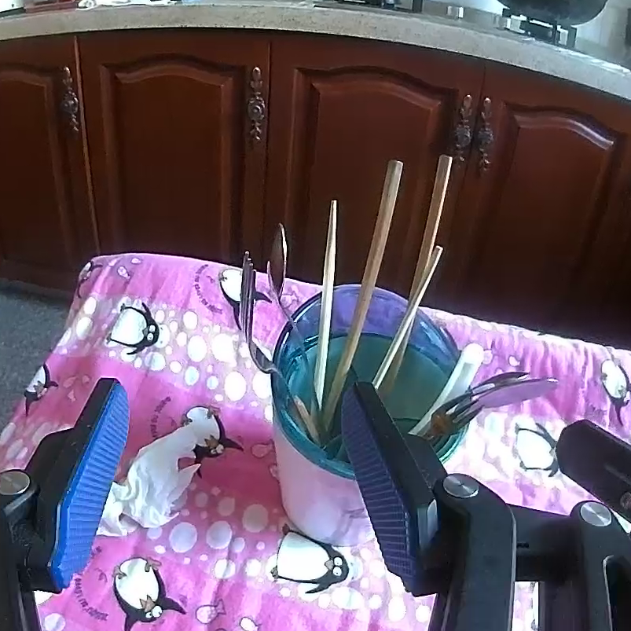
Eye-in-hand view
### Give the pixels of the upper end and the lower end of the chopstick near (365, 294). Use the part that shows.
(398, 160) and (325, 425)

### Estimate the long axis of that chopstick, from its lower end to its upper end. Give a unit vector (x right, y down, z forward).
x=0.26, y=-0.96, z=-0.14

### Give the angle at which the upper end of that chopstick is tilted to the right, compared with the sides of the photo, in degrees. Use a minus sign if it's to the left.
15

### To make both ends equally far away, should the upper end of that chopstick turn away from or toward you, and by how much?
Turn it away from me by 4 degrees

